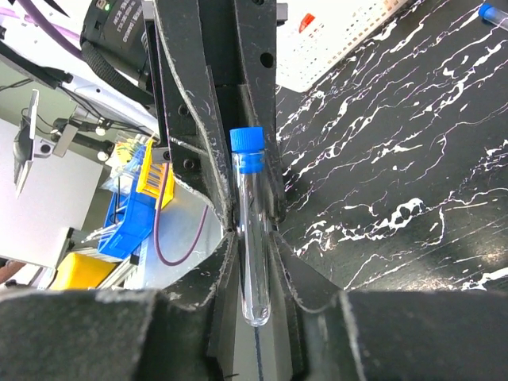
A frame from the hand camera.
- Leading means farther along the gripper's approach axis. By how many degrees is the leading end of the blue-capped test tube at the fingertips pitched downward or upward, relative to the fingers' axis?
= upward by 54°
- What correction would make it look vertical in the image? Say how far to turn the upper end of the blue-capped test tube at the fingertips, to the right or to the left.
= turn it to the right by 3°
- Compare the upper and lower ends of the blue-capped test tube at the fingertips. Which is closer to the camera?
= the upper end
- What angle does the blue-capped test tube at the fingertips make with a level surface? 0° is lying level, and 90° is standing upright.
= 34°
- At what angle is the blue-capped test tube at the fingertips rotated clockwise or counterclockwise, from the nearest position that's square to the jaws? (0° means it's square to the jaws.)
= counterclockwise by 3°
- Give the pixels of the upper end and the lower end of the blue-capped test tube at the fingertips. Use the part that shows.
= (x=246, y=127) and (x=258, y=326)
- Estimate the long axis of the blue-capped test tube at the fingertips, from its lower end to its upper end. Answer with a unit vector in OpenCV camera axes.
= [-0.05, -0.97, -0.23]
